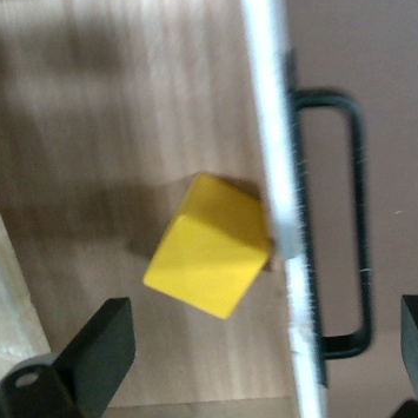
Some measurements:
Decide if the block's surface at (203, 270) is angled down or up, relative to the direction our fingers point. Down
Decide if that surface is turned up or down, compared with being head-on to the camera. Down
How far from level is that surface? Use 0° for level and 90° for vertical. 5°
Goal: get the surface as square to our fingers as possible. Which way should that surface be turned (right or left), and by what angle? Turn it 3° right
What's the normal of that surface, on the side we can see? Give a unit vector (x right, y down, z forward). x=-0.22, y=0.42, z=-0.88
